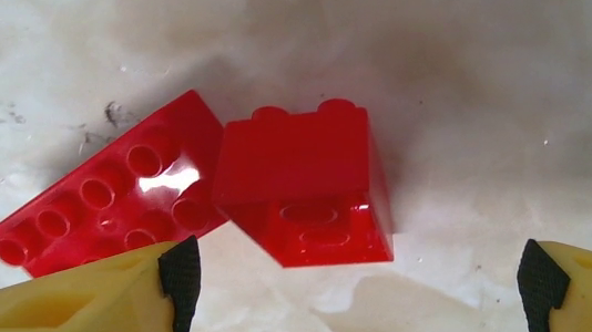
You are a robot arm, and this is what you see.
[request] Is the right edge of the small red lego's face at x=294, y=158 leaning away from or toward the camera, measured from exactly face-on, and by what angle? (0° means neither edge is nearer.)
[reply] 19 degrees toward the camera
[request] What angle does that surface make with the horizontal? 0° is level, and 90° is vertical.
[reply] 46 degrees
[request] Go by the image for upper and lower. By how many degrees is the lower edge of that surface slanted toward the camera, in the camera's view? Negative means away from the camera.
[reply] 22
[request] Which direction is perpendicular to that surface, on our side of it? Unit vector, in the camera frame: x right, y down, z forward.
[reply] (-0.30, -0.35, -0.89)
